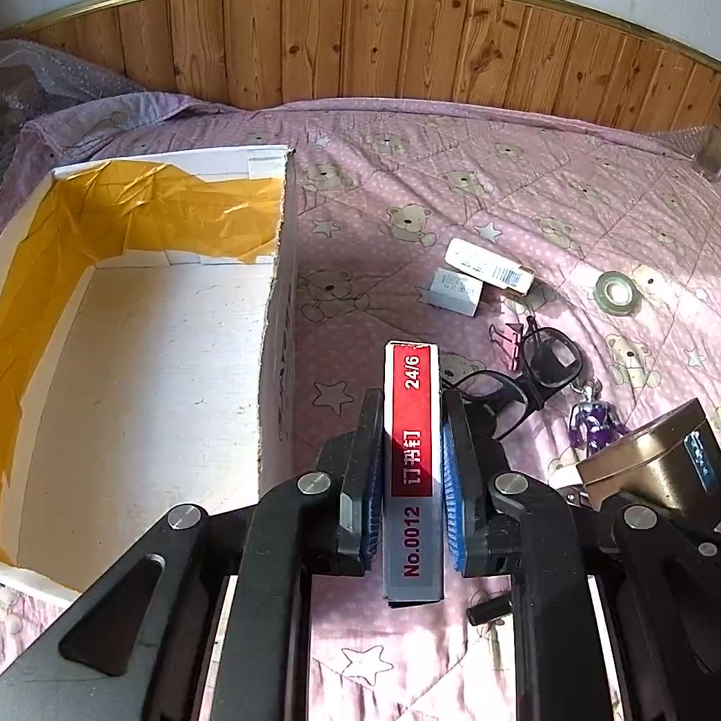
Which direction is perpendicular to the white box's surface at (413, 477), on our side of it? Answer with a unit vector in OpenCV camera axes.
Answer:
x=-0.12, y=-0.21, z=-0.97
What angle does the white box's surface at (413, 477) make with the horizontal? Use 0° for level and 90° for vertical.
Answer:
23°
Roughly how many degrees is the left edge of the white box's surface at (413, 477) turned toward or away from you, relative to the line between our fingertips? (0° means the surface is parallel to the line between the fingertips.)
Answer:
Away by 1°
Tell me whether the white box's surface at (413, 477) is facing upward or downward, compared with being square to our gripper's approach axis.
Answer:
Up
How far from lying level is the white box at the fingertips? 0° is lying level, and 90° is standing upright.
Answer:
20°
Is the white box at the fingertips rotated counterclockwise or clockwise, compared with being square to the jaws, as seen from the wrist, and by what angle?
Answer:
CW by 1°
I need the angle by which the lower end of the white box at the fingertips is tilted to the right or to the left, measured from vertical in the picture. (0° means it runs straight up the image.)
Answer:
Left by 1°
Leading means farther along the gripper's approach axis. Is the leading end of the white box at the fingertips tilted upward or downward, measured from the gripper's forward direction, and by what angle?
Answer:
Up by 52°
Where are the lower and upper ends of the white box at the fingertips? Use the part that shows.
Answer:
(411, 602) and (415, 342)
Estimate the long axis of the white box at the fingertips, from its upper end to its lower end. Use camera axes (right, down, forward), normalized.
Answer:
x=-0.05, y=0.97, z=-0.22
